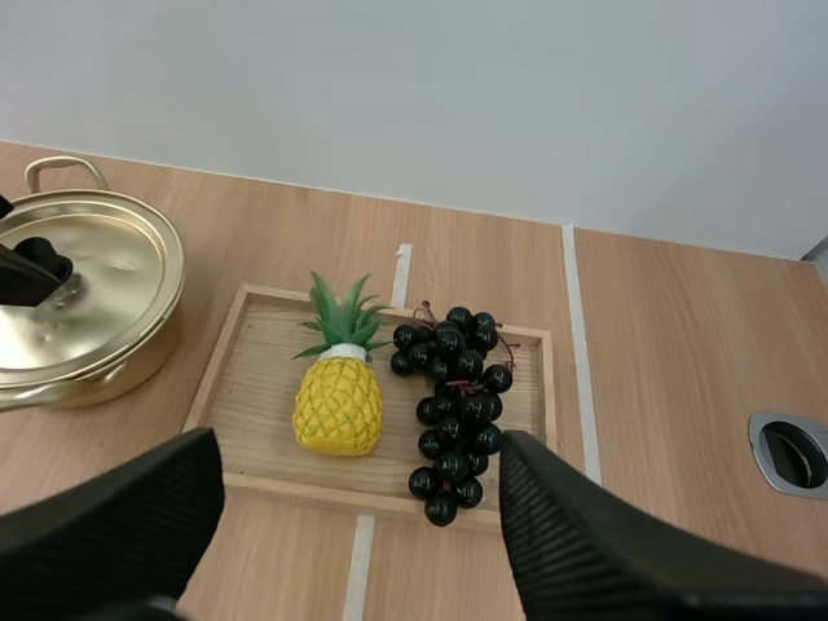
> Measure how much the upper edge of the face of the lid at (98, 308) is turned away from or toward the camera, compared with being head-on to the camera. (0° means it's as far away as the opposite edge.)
away by 36 degrees
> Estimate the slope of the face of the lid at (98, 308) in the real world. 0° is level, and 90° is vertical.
1 degree
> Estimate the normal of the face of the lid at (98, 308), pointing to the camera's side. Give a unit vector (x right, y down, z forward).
[0.13, -0.55, -0.82]
